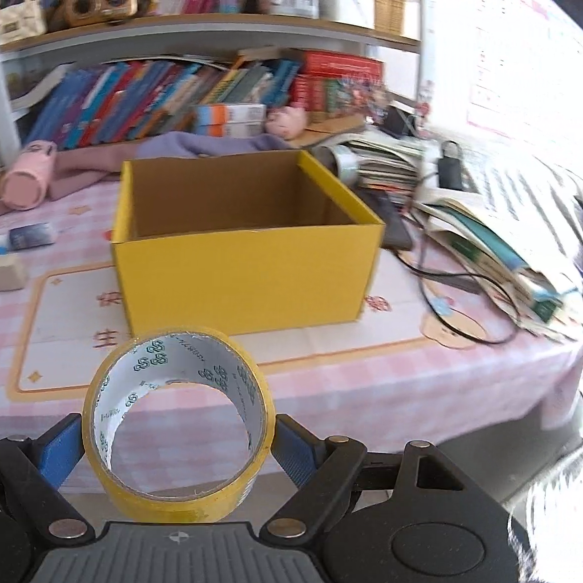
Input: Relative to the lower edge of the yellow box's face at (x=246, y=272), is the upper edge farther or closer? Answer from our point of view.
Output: Closer.
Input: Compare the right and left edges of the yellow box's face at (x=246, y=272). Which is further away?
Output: Right.
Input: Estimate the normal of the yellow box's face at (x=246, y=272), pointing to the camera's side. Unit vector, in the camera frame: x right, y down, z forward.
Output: x=0.30, y=0.63, z=-0.72
